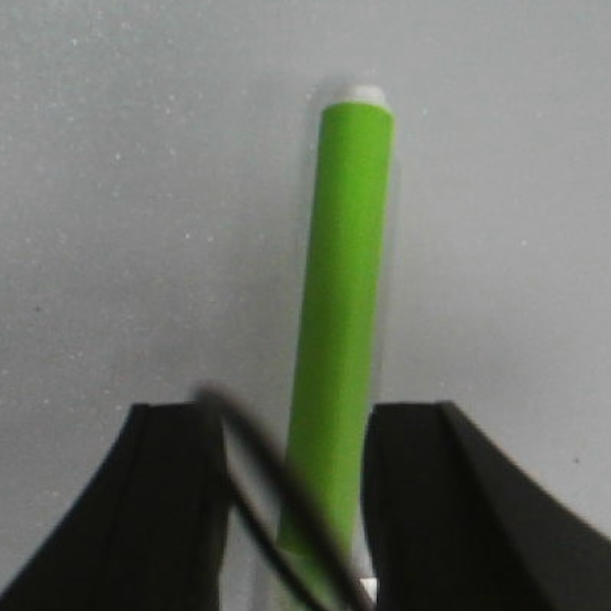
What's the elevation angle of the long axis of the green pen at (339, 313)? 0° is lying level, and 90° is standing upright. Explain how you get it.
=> Ends: lower (321, 550); upper (356, 85)
Axis, upper to lower (right, down, forward): (-0.08, 1.00, -0.06)
Up: (0.08, -0.07, -0.99)
Result: 1 degree.
